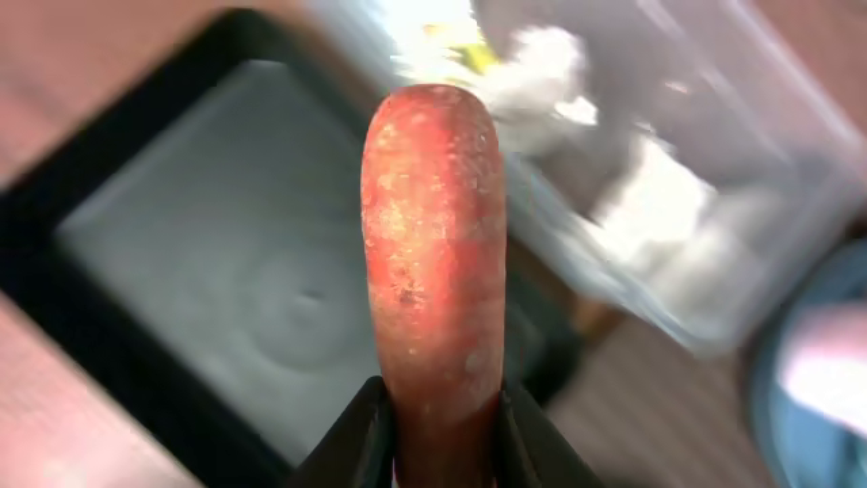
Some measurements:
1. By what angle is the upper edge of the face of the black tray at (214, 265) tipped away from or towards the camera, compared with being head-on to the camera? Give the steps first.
Normal (right, down, forward): [0.13, -0.05, -0.99]
Result: Away by 1°
